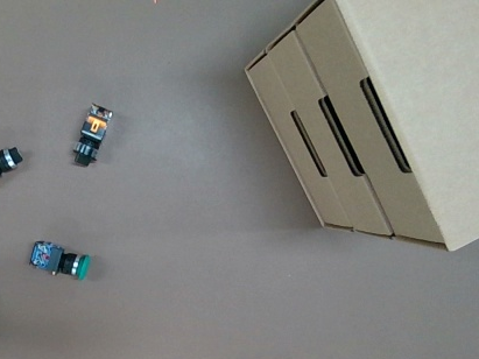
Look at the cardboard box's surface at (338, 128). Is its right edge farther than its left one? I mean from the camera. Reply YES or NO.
NO
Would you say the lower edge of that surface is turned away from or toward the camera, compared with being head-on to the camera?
Away
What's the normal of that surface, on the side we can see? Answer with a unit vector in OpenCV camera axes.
x=-0.84, y=0.49, z=-0.22
